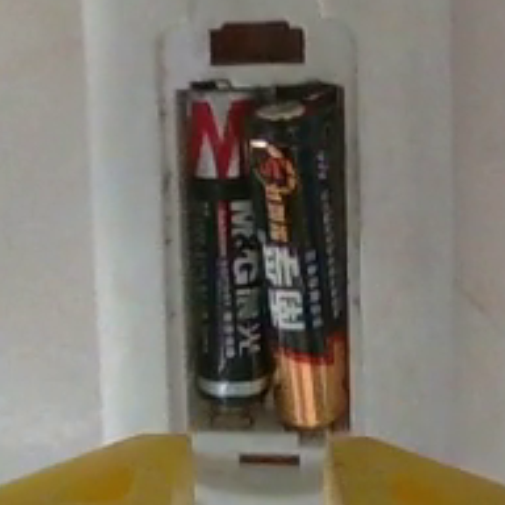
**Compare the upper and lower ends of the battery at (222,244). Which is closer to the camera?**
The upper end

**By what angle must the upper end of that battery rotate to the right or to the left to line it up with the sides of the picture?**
Turn it 5° to the right

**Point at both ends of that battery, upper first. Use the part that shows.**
(207,85) and (237,409)

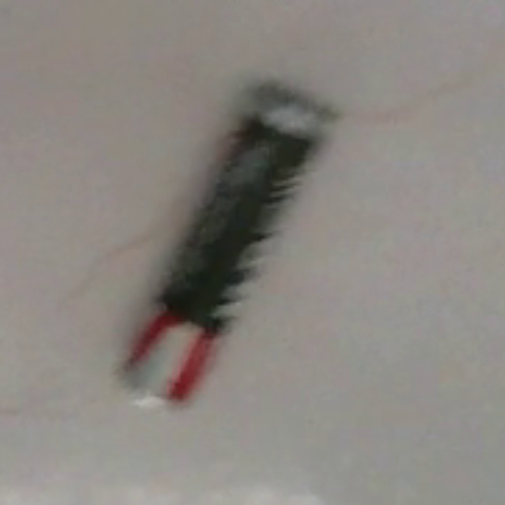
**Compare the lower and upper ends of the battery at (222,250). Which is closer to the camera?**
The upper end

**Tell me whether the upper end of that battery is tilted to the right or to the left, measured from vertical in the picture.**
To the right

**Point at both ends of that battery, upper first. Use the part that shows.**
(298,90) and (147,407)

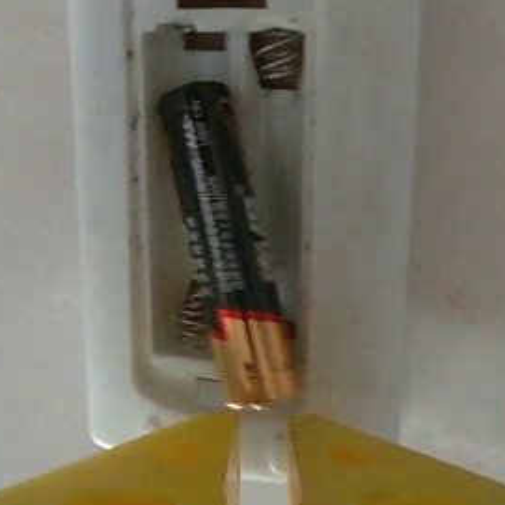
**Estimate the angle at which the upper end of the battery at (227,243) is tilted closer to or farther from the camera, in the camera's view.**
6° closer to the camera

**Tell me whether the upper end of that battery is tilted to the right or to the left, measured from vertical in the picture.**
To the left

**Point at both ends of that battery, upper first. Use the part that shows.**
(191,83) and (263,406)

